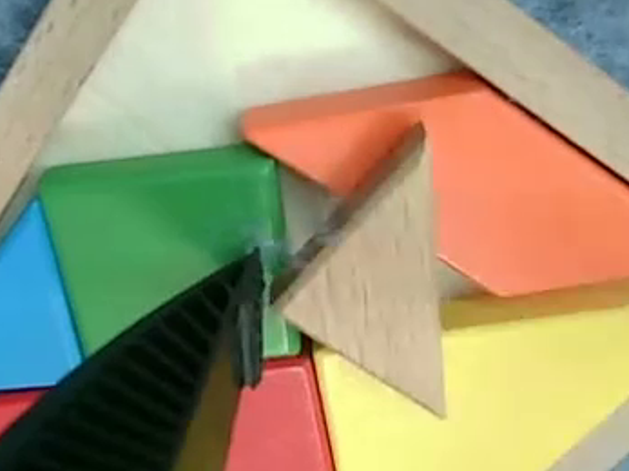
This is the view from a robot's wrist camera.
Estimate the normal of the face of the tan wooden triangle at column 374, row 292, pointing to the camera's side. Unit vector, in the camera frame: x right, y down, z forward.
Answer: x=0.25, y=0.49, z=-0.84
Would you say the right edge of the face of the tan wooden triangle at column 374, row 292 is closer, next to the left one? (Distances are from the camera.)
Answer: no
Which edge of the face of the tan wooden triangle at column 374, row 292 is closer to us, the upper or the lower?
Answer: upper
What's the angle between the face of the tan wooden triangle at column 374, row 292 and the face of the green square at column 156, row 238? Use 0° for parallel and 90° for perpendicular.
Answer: 12 deg
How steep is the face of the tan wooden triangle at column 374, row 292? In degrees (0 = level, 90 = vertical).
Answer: 12 deg
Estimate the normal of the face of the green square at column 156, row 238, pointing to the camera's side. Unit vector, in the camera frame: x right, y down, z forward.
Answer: x=0.05, y=0.51, z=-0.86
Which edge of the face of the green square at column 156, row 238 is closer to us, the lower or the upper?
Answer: upper
